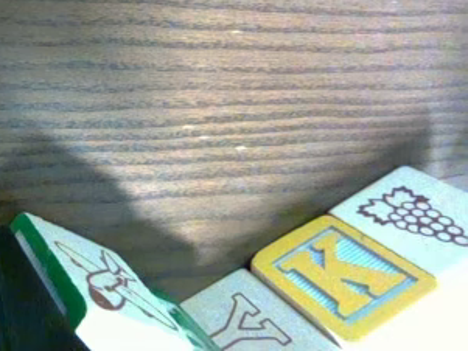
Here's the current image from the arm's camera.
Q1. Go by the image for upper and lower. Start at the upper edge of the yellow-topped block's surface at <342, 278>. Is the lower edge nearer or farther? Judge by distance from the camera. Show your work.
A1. Normal (right, down, forward): (-0.16, -0.81, -0.57)
Result: Nearer

